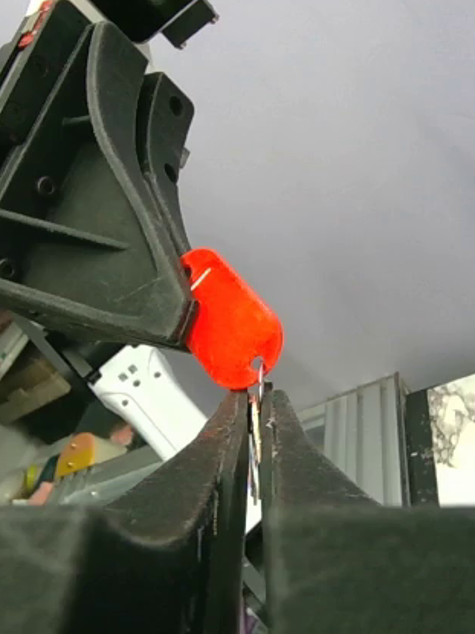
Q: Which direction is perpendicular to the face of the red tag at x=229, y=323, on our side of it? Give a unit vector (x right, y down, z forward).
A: (-0.57, -0.36, -0.74)
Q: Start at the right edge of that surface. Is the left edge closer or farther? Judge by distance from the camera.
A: farther
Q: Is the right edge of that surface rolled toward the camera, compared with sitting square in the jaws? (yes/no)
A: yes
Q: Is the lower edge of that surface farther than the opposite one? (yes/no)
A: no
